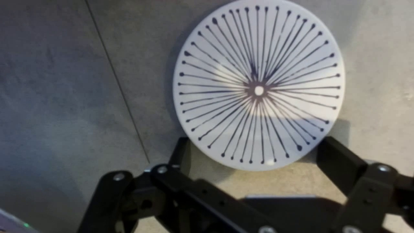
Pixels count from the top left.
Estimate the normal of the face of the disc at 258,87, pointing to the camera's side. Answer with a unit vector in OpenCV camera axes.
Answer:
(-0.04, 0.17, -0.98)
